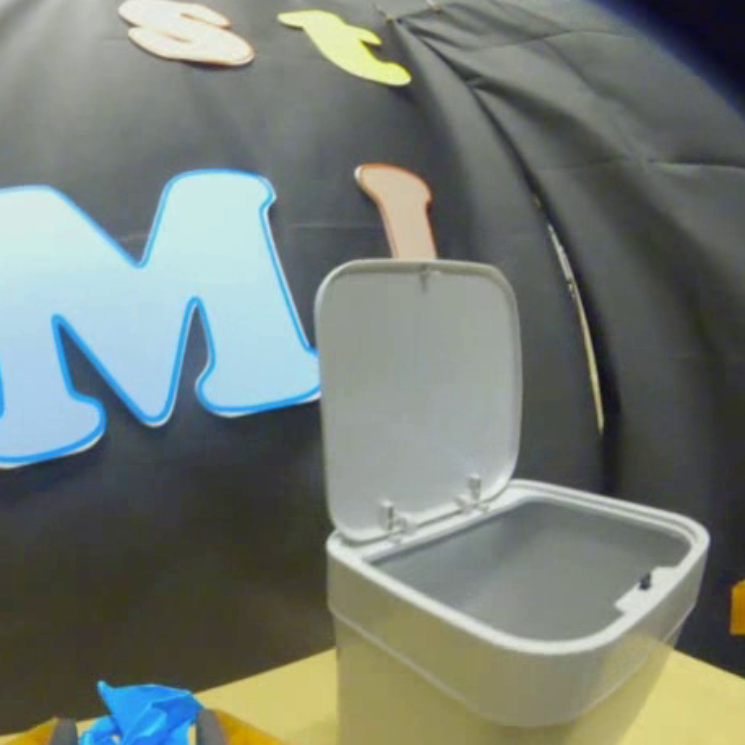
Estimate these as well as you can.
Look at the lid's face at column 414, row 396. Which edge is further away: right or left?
the right edge

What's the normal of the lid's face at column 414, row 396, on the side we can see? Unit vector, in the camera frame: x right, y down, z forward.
x=0.55, y=0.02, z=-0.83

